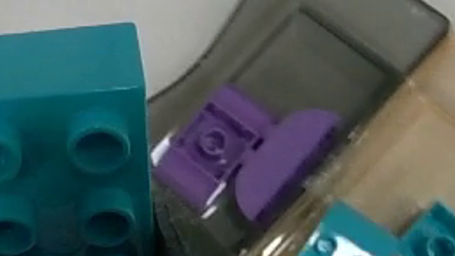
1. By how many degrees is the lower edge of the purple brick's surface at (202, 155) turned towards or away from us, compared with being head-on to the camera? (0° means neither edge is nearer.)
15° towards us.
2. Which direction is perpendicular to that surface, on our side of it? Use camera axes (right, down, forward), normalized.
x=0.05, y=-0.30, z=-0.95
